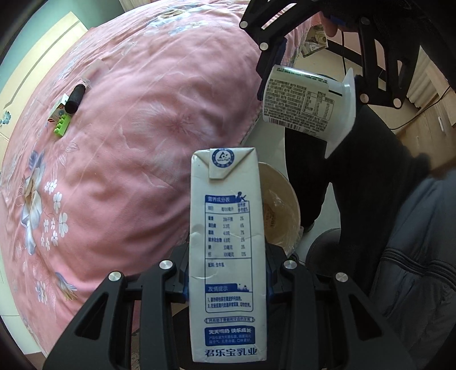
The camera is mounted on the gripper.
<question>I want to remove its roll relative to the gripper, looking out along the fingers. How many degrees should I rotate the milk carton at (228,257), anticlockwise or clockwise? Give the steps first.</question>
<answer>Ends: upper (228,147); lower (228,363)
Axis, lower to upper (right, down, forward): [0.01, -0.92, 0.39]
Fingers: [0.00, -0.24, 0.97]
Result: 0°</answer>
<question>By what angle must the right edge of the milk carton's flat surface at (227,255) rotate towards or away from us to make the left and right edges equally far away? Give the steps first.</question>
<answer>Normal (right, down, forward): [0.03, -0.39, -0.92]
Result: Turn it 1° towards us</answer>
